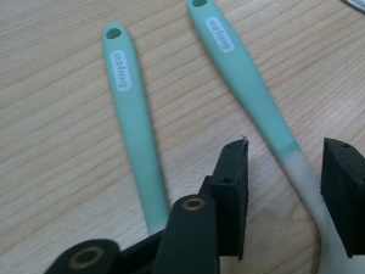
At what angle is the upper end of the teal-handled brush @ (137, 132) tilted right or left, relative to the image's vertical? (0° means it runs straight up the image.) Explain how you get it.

Ends: upper (112, 23); lower (160, 230)
Result: 13° left

